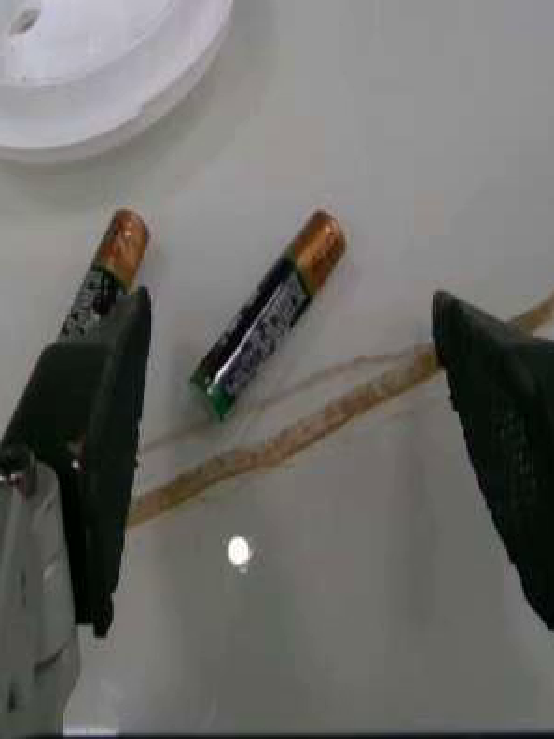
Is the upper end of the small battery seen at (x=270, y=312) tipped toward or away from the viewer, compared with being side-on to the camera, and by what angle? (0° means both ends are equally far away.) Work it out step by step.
Ends: upper (x=337, y=222); lower (x=205, y=401)
Axis, lower to upper (right, down, forward): x=0.66, y=-0.69, z=0.29
Result: away from the viewer by 20 degrees
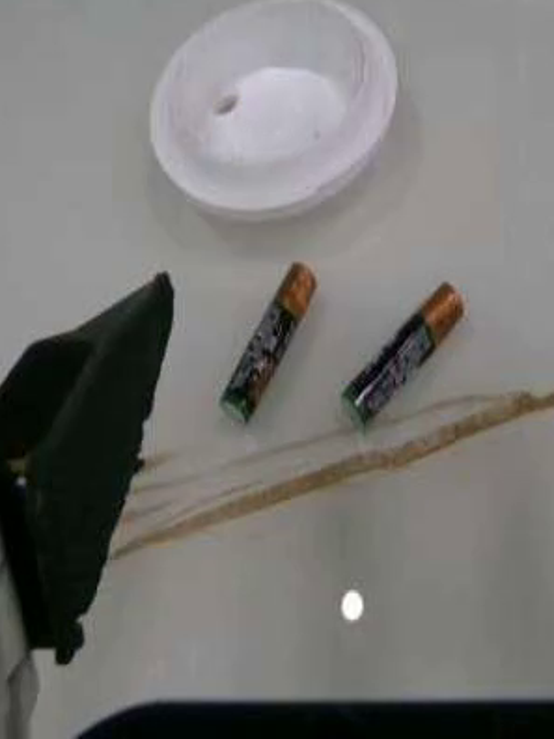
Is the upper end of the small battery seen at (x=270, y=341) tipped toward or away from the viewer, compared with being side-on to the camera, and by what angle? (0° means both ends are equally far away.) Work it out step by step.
Ends: upper (x=307, y=268); lower (x=232, y=415)
Axis, lower to upper (right, down, forward): x=0.51, y=-0.77, z=0.38
Result: away from the viewer by 24 degrees
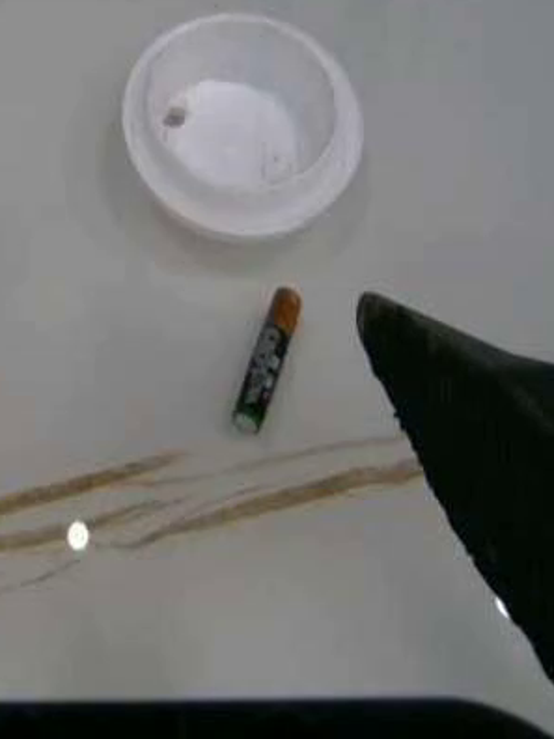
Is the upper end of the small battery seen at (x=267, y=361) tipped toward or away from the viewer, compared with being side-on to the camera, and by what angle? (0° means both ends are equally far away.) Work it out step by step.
Ends: upper (x=292, y=289); lower (x=242, y=433)
Axis, lower to upper (right, down, forward): x=0.36, y=-0.81, z=0.46
Result: away from the viewer by 28 degrees
